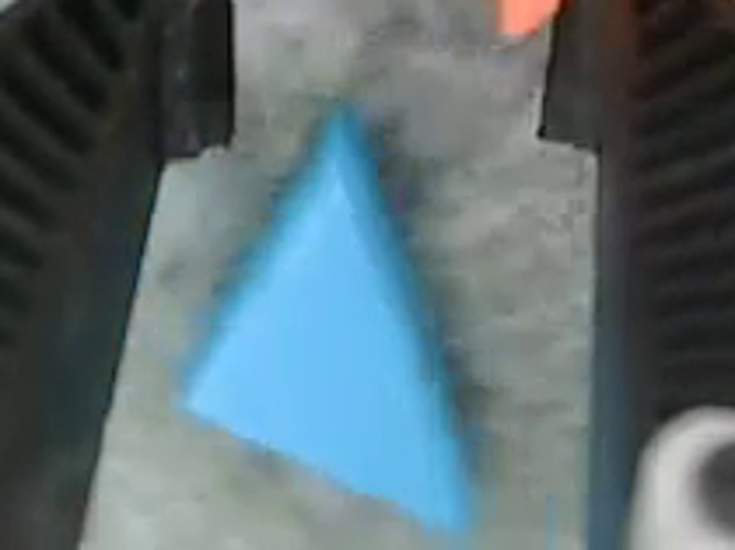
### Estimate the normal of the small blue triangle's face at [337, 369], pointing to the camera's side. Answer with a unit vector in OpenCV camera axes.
x=-0.02, y=0.57, z=-0.82

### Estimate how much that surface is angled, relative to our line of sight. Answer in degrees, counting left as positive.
3

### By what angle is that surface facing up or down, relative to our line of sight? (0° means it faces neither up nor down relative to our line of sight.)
38 deg down

